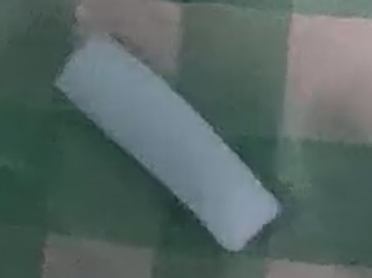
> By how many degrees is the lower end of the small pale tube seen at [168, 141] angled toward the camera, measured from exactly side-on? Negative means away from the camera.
3
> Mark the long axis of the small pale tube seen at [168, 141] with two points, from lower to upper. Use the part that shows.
[260, 232] and [78, 49]
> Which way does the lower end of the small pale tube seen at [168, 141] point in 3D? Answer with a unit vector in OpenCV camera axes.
(0.70, 0.71, -0.04)
